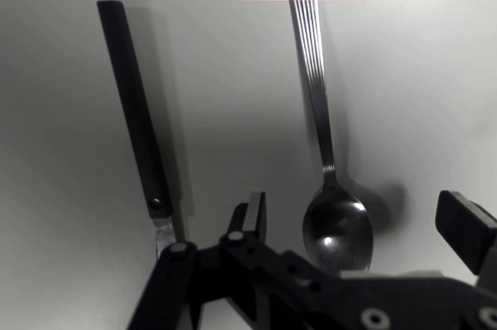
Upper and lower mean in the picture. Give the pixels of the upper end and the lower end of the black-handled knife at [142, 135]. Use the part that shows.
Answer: [110, 0] and [170, 253]
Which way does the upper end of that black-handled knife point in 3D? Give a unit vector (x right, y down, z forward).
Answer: [-0.11, -0.92, -0.37]
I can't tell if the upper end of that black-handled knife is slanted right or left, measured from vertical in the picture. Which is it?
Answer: left
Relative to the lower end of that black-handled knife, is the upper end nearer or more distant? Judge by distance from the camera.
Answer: nearer
